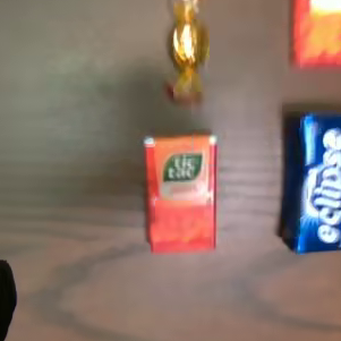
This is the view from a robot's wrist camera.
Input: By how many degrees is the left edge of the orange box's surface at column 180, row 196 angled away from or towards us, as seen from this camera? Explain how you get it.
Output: Normal (right, down, forward): [0.08, 0.21, -0.97]
Result: 7° towards us
